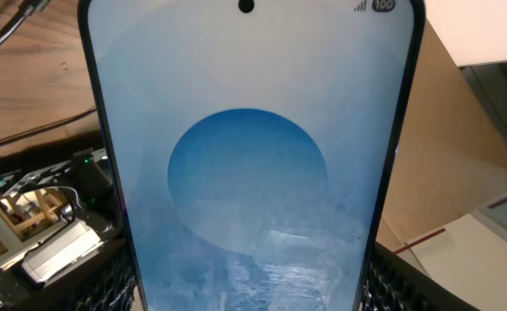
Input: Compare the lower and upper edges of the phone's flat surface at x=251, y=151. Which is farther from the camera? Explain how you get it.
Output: Normal (right, down, forward): (-0.04, 0.35, -0.93)
Result: Lower
